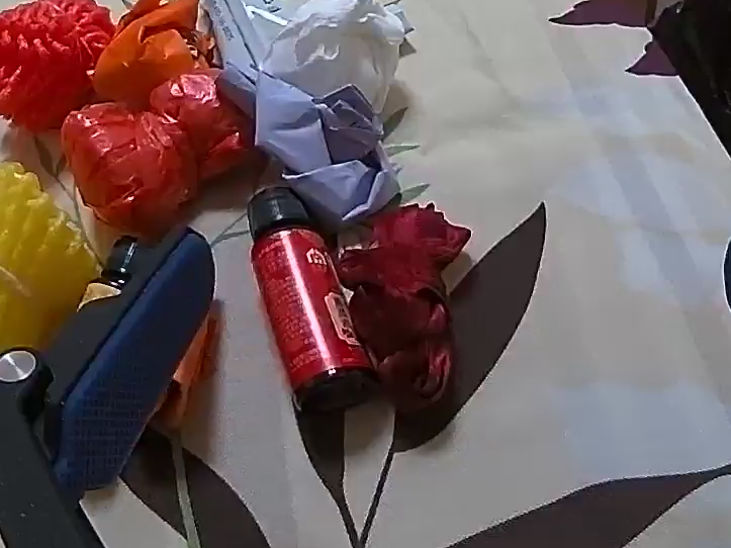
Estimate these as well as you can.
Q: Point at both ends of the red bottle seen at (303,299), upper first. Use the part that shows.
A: (270,188) and (342,408)
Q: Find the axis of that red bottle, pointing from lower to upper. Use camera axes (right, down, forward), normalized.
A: x=-0.31, y=-0.77, z=0.56
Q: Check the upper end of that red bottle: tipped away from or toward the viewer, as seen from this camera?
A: away from the viewer
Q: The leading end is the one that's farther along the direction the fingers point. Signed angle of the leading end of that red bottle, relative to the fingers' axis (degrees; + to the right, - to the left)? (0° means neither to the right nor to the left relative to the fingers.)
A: -26
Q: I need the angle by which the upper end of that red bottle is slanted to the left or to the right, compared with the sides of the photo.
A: 18 degrees to the left
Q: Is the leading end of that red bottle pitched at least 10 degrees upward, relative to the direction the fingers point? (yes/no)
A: yes
